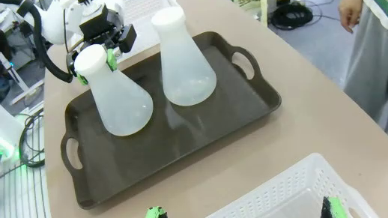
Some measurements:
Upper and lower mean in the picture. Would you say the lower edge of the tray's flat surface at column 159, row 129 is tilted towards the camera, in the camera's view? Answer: yep
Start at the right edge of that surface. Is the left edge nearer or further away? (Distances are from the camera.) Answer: further away
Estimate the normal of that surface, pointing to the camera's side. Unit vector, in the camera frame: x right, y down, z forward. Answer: [-0.25, -0.63, -0.74]
